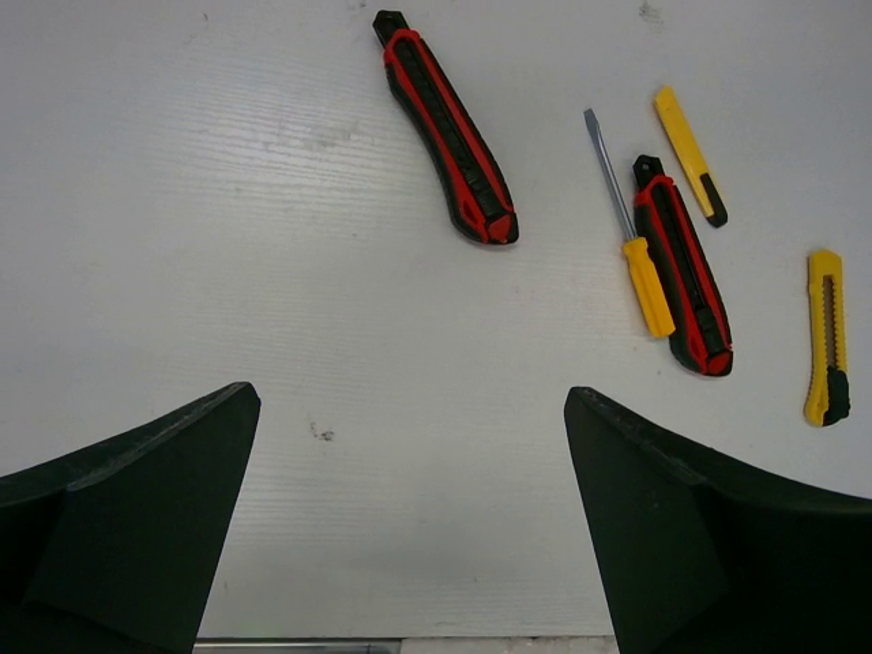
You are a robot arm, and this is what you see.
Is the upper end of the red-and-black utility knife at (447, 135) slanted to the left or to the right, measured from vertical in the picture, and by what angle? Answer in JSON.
{"direction": "left", "degrees": 28}

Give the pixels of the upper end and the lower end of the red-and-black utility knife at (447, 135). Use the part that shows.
(380, 10) and (507, 245)

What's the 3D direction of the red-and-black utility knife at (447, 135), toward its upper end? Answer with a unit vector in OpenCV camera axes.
x=-0.49, y=-0.87, z=-0.10

